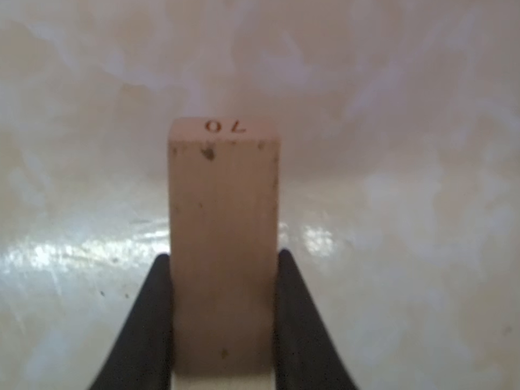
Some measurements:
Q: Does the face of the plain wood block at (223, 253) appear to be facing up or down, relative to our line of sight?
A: down
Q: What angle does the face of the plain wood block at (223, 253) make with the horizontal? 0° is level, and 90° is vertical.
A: 1 degree
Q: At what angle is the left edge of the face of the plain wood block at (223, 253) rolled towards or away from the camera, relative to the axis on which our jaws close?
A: 1 degree towards
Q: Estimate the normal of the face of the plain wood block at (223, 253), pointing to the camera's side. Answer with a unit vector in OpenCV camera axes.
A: (0.13, 0.44, -0.89)
